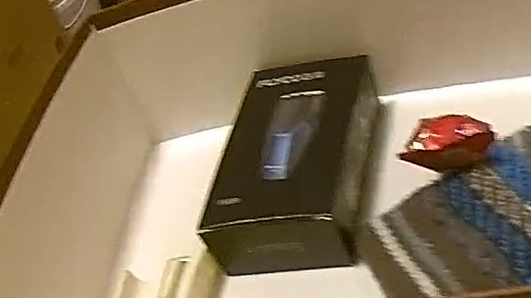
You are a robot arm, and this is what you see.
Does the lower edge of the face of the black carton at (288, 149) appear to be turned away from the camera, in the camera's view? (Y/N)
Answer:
N
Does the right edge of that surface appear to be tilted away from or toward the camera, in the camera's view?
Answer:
toward
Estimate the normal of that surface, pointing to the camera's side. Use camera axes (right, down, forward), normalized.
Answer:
(-0.34, -0.69, -0.64)
